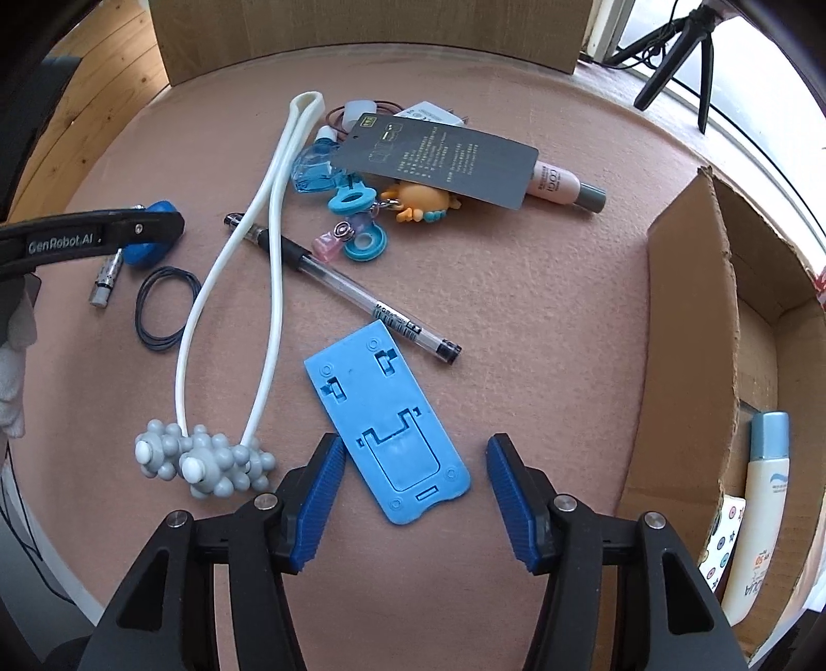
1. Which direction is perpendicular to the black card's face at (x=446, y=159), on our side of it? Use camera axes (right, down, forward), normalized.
(0.01, -0.22, -0.98)
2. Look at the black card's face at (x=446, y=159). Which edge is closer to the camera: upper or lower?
lower
